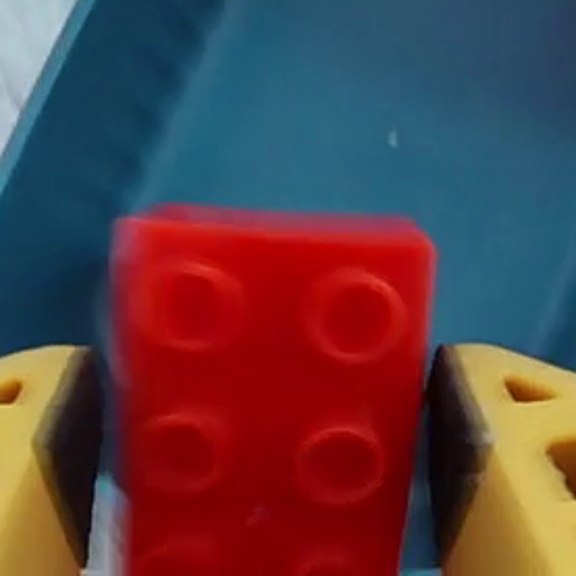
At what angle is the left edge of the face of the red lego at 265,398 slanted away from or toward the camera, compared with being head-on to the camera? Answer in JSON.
{"direction": "toward", "degrees": 1}
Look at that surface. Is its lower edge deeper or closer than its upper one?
deeper
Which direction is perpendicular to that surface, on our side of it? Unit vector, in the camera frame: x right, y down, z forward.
x=0.04, y=0.28, z=-0.96
